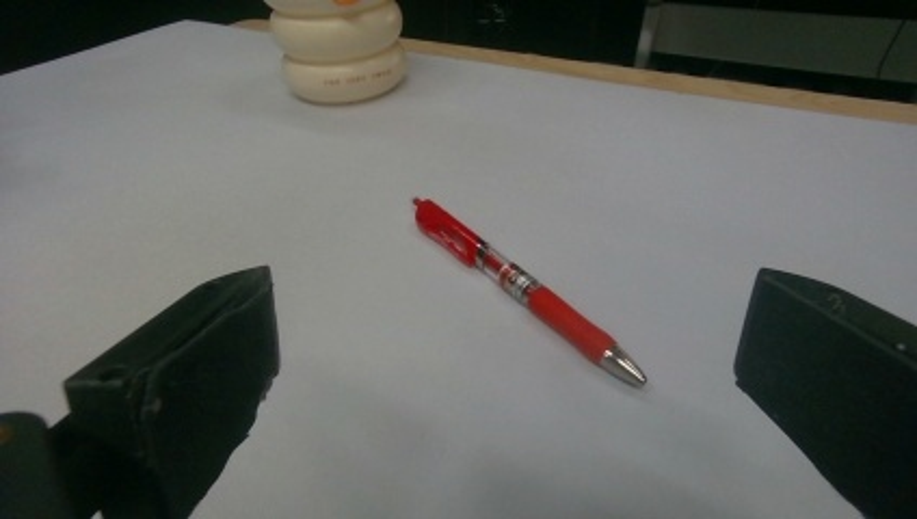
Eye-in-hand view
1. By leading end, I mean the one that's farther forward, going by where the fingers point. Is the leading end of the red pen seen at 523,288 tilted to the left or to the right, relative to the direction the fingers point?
To the left.
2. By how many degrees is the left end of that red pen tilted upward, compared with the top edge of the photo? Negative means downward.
37
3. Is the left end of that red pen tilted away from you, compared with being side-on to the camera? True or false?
True.
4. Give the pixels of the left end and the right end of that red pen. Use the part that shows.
410,204 and 646,380
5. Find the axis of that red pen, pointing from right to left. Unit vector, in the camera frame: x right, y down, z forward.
x=-0.62, y=-0.49, z=0.62
